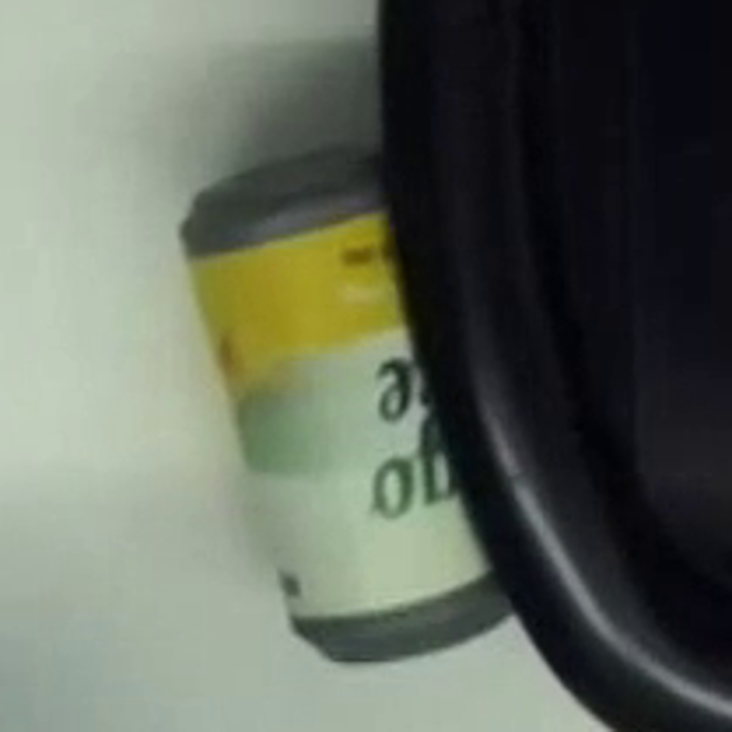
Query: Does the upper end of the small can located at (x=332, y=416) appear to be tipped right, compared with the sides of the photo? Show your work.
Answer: Ends: upper (x=266, y=165); lower (x=396, y=660)
Result: nope
